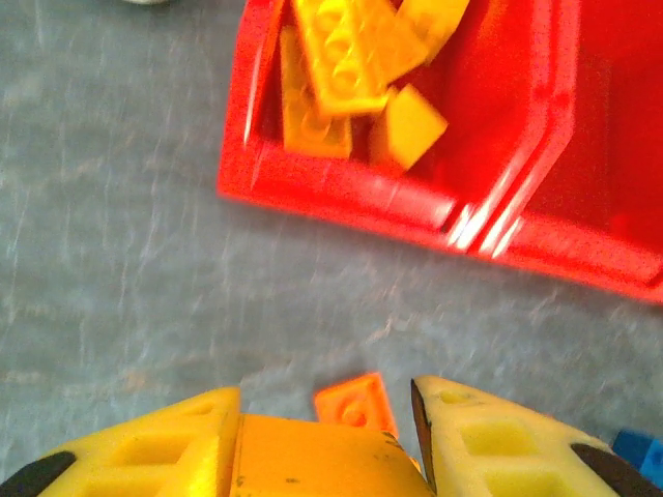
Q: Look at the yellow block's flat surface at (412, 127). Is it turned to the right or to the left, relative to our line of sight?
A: right
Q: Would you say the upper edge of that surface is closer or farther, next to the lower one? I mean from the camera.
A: farther
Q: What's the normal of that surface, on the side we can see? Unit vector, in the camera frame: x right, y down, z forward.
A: x=0.25, y=-0.17, z=-0.95
